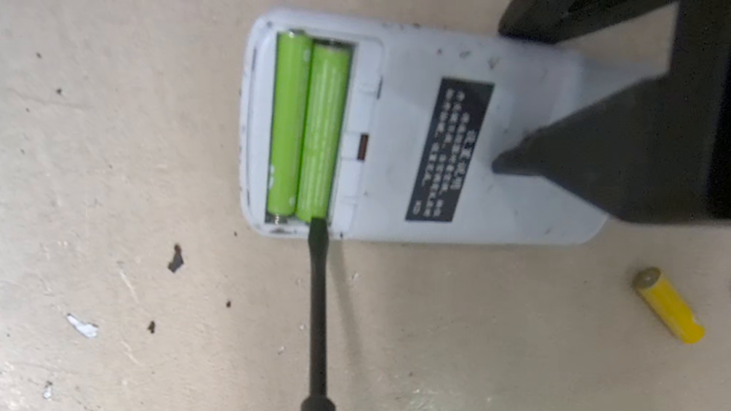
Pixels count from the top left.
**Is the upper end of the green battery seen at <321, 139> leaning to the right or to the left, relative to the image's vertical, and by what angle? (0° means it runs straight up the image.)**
Right by 7 degrees

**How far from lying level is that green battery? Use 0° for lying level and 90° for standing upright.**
9 degrees

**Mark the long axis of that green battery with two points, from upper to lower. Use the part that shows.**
<333, 43> and <311, 222>

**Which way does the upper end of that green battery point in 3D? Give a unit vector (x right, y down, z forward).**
[0.17, -0.98, -0.13]

